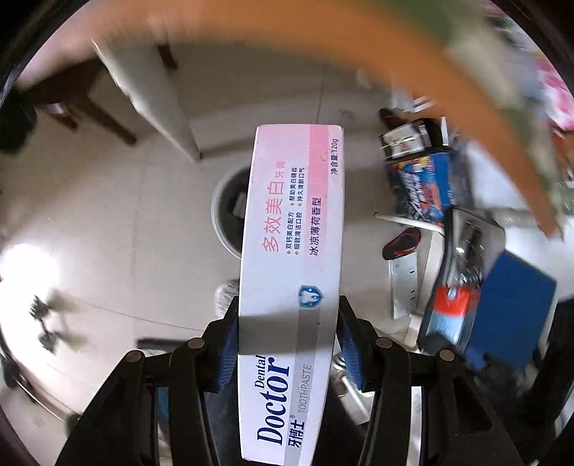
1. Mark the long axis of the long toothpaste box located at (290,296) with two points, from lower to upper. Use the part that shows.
(278,465) and (299,122)
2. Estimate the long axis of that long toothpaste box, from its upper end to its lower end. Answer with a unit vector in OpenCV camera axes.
[-0.06, 0.99, -0.12]
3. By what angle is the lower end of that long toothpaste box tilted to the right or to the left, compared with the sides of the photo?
left by 4°
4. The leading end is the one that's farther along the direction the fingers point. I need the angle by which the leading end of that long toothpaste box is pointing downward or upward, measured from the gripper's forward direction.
up by 71°
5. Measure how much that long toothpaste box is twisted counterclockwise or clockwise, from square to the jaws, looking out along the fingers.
CW by 3°
